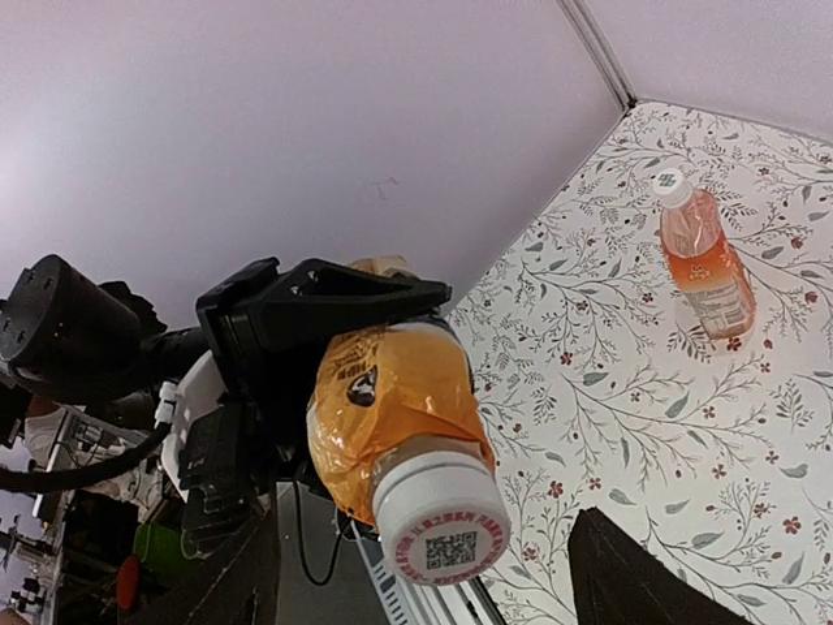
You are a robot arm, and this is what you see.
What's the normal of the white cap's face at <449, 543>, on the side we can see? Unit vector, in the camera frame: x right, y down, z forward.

(0.15, 0.30, -0.94)

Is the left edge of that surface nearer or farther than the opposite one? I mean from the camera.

Nearer

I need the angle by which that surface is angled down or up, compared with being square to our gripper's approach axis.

7° up

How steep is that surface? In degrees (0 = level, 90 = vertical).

73°

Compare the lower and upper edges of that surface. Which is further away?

The lower edge

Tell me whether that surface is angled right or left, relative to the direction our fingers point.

Right

